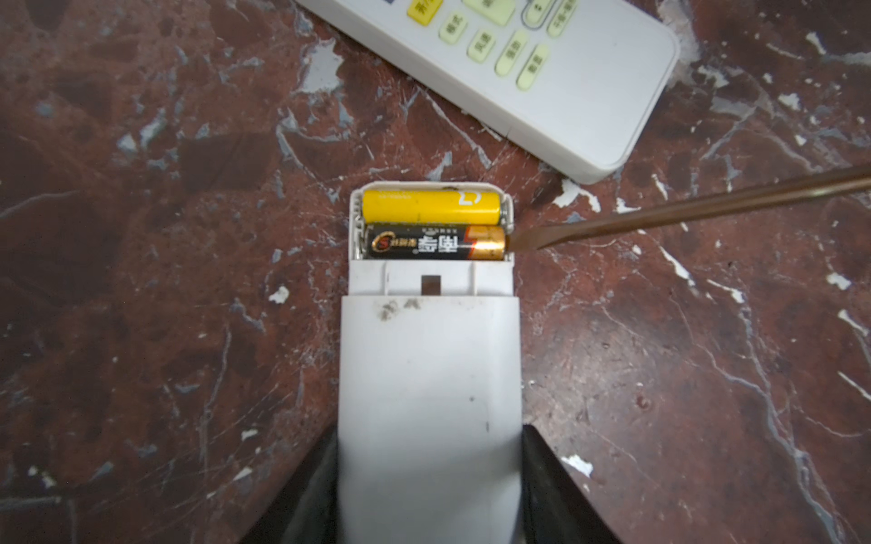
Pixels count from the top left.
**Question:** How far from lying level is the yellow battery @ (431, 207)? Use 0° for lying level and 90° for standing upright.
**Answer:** 3 degrees

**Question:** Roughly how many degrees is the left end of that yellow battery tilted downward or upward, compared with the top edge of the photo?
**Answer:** 0 degrees

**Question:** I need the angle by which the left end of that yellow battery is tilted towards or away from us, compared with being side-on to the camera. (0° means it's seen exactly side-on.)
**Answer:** 0 degrees

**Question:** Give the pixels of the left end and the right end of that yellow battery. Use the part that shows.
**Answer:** (362, 208) and (501, 207)

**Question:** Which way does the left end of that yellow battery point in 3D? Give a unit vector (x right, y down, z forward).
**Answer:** [-1.00, 0.00, 0.00]

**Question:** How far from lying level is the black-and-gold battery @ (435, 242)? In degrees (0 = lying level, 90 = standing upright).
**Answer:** 2 degrees

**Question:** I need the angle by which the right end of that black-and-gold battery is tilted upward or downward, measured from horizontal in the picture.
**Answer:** Down by 1 degree

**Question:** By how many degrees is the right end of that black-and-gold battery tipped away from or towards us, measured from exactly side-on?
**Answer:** Away by 2 degrees

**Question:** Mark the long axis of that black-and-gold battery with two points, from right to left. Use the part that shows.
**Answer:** (506, 243) and (365, 241)

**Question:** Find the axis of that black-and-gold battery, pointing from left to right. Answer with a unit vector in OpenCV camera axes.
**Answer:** [1.00, 0.01, 0.02]

